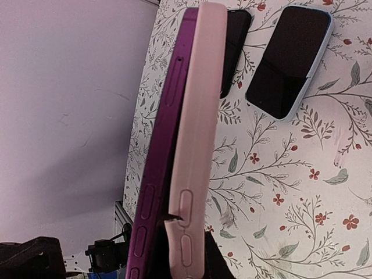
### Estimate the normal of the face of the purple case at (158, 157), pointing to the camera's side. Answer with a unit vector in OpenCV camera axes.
x=-0.21, y=-0.16, z=-0.96

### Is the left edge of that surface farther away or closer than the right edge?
farther away

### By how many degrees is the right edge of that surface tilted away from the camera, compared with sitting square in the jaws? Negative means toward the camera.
-11

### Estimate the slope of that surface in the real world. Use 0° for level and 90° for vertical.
40°

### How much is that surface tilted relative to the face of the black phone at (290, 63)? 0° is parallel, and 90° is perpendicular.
40°

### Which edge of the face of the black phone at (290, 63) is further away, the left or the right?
the left edge

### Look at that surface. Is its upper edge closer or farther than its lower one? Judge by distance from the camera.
farther

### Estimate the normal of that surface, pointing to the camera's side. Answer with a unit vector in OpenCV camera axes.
x=-0.79, y=-0.08, z=-0.61

